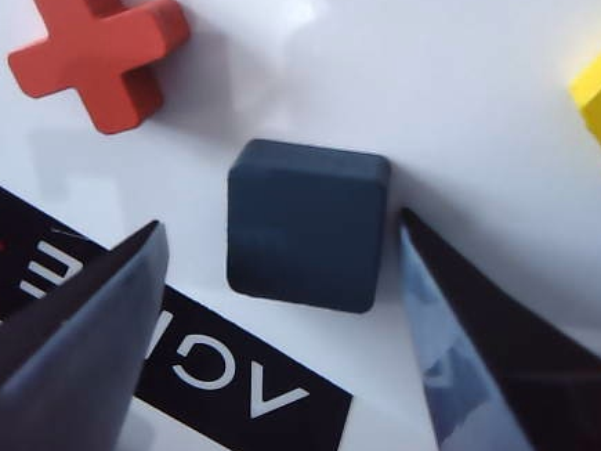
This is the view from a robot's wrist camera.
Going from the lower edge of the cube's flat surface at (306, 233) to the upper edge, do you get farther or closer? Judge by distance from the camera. closer
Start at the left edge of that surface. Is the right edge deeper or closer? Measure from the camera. closer
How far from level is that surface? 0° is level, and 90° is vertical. 6°
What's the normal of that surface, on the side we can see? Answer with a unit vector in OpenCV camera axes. x=-0.19, y=0.46, z=-0.87
